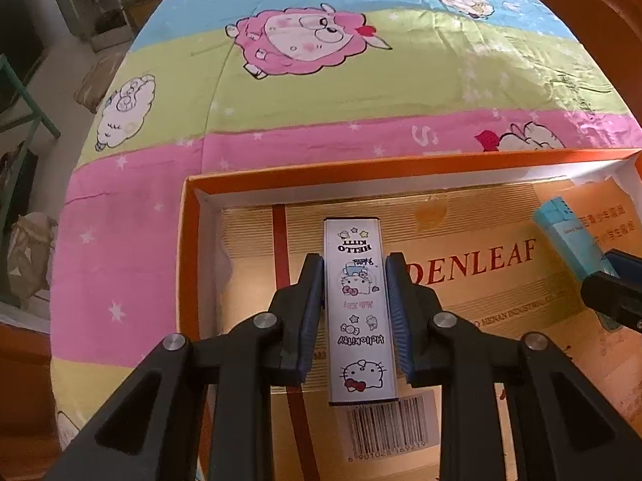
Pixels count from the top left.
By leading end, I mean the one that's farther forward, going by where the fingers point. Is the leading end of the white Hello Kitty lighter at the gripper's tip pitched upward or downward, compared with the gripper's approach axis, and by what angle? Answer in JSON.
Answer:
{"direction": "up", "degrees": 39}
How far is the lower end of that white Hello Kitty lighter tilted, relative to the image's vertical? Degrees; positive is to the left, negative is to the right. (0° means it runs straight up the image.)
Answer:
-3
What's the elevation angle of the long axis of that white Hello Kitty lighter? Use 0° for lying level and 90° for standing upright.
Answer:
6 degrees
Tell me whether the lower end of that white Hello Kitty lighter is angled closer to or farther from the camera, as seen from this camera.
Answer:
closer
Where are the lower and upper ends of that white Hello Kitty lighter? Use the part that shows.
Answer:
[363, 404] and [352, 216]
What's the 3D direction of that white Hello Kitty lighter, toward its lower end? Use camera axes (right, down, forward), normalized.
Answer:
x=-0.01, y=0.91, z=-0.42
